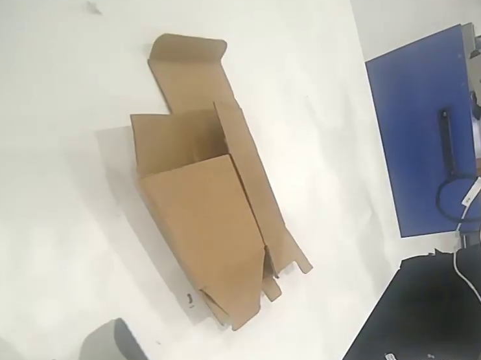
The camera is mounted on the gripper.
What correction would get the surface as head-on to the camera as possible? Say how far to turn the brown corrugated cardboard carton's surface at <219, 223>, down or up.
Turn it 10° down
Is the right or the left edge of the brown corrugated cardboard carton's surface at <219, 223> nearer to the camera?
Left
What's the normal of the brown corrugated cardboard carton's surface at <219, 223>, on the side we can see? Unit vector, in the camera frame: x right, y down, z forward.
x=0.69, y=-0.20, z=-0.70
